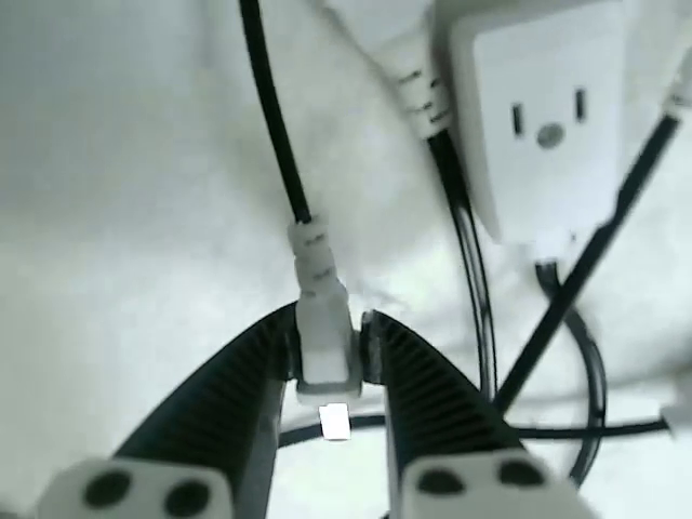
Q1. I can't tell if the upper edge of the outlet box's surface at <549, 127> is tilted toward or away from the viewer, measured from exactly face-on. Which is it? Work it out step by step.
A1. Normal (right, down, forward): x=0.00, y=0.48, z=-0.88
Result: toward

